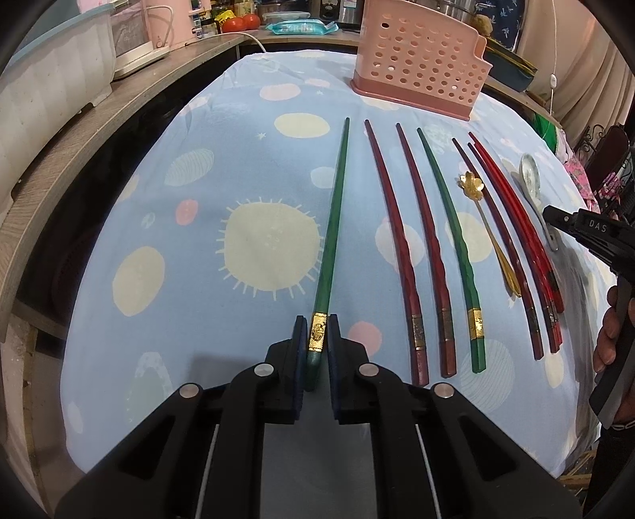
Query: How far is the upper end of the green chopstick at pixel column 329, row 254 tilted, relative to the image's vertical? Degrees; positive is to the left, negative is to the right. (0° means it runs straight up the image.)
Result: -8
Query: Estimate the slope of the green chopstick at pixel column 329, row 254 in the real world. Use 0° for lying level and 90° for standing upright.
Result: 1 degree
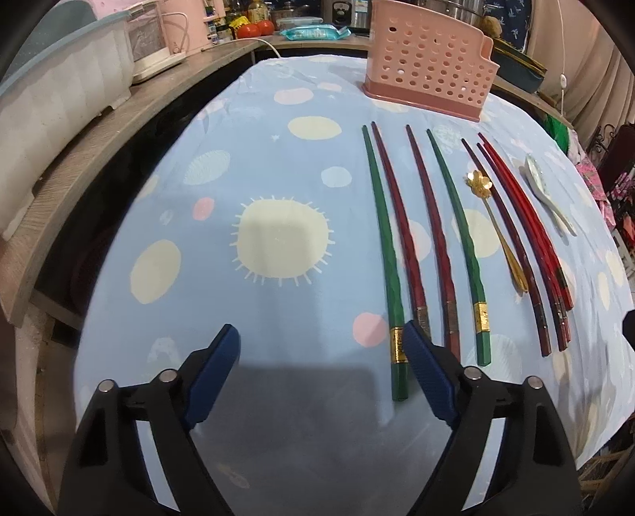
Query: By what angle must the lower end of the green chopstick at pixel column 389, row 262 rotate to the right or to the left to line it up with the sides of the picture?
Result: turn it to the left by 7 degrees
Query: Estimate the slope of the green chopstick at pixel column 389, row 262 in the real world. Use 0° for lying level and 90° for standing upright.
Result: 0 degrees
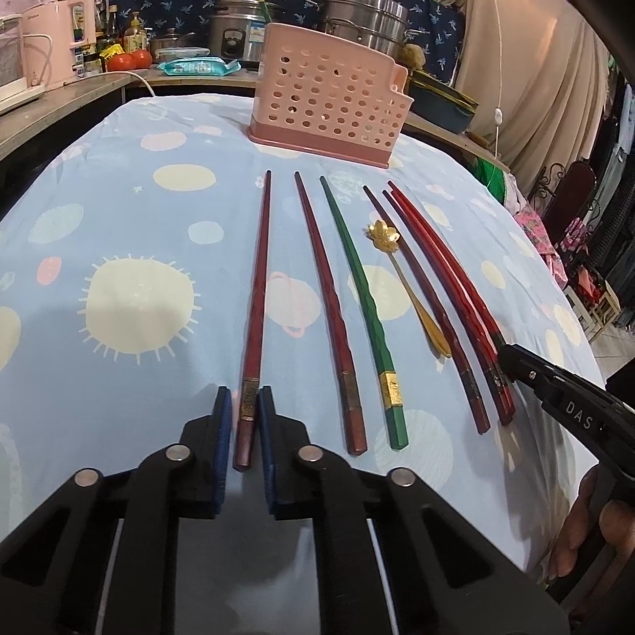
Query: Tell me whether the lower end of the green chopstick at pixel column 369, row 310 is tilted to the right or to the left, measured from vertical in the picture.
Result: to the right
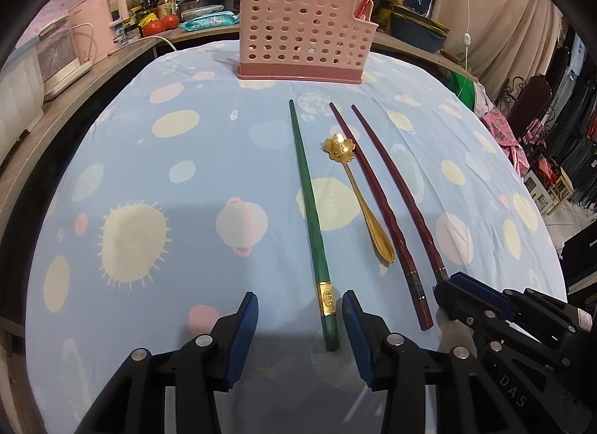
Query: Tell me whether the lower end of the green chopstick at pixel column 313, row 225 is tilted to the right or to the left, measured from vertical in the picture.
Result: to the right
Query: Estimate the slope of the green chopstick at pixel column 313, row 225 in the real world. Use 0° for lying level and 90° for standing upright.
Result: 1 degree
